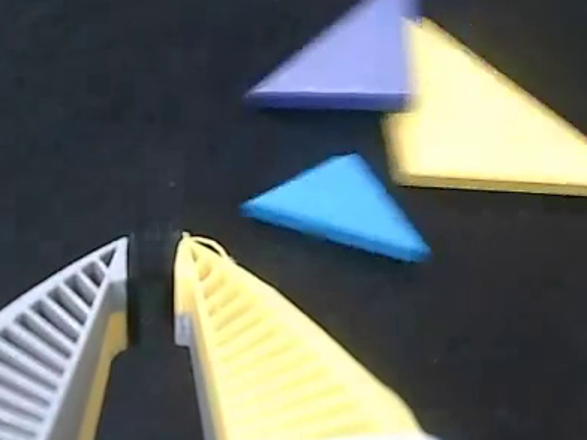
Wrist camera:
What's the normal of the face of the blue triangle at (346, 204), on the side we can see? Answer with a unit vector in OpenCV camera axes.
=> x=0.21, y=-0.33, z=-0.92
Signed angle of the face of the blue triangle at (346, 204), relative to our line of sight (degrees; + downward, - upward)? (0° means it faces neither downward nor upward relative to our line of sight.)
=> -21
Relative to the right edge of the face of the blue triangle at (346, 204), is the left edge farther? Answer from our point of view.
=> No
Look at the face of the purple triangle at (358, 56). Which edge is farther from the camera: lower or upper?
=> Upper
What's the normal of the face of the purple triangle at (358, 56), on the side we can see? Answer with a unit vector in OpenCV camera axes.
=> x=0.02, y=-0.34, z=-0.94
